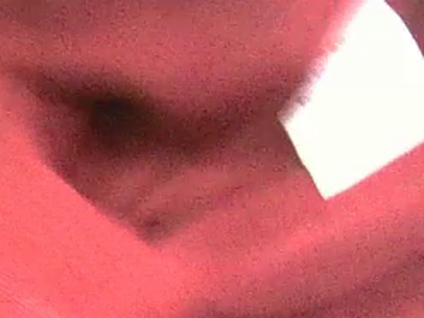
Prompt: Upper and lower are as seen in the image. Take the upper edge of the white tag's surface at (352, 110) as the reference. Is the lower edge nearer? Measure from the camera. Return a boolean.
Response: true

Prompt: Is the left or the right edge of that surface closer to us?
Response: the left edge

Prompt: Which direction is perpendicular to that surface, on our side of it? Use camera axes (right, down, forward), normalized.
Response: x=0.13, y=-0.14, z=-0.98

